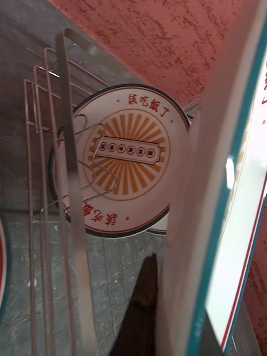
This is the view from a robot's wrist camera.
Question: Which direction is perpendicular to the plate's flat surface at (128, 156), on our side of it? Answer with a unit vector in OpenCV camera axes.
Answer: [-0.29, -0.26, -0.92]

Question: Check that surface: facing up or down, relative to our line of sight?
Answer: up

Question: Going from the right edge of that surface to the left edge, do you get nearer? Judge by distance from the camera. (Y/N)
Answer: N

